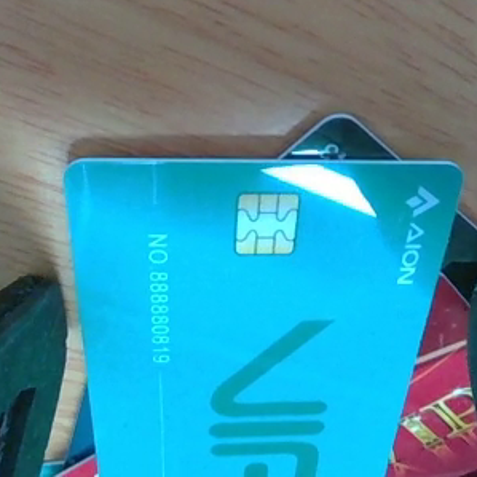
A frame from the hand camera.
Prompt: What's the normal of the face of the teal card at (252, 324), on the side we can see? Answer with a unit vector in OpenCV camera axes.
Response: [0.04, 0.67, -0.75]

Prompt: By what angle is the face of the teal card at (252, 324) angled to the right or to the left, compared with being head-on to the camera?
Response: to the right by 5 degrees

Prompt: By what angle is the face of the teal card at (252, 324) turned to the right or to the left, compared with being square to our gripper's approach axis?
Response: to the right by 5 degrees

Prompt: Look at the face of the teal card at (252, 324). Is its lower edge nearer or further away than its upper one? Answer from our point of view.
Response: further away

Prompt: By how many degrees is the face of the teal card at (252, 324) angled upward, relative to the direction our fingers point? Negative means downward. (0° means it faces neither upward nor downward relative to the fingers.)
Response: -3

